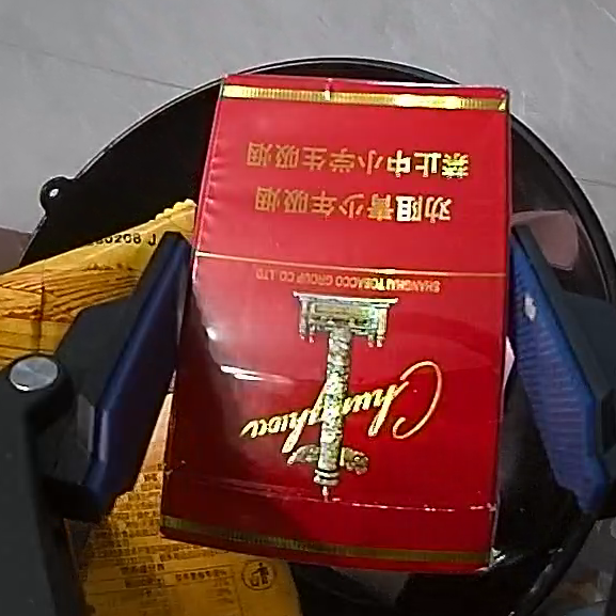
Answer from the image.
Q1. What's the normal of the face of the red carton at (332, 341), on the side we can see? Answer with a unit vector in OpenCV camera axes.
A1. x=-0.14, y=-0.15, z=-0.98

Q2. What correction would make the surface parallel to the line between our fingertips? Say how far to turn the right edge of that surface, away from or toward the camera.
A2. turn it 5° away from the camera

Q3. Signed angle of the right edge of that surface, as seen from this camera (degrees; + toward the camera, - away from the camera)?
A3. 6

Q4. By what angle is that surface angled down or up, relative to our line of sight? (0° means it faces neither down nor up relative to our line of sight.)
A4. 6° up

